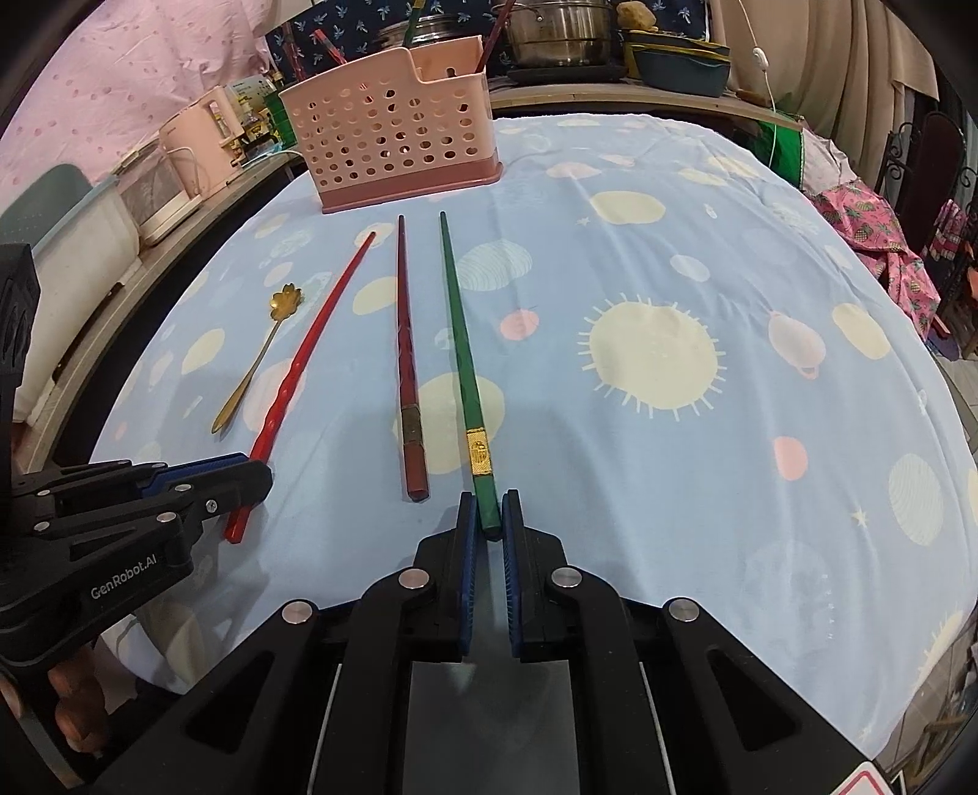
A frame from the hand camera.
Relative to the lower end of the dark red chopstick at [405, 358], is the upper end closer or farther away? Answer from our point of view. farther away
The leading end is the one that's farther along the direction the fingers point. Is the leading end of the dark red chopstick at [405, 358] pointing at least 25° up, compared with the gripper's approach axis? yes
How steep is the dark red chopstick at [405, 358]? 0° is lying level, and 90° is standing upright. 1°
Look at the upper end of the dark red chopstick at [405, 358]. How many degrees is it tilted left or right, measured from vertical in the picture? left by 3°
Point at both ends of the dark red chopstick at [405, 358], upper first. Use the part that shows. [401, 215] and [418, 501]
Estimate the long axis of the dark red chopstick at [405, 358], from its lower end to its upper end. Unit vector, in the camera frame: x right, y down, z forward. x=-0.19, y=-0.76, z=0.62
